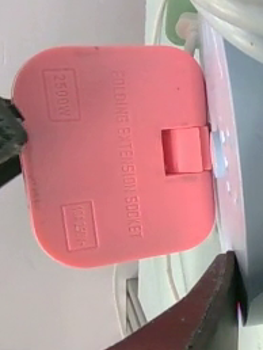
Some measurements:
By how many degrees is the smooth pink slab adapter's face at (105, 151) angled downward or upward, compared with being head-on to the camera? 3° up
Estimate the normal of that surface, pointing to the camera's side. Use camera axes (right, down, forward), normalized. [0.03, 0.00, -1.00]
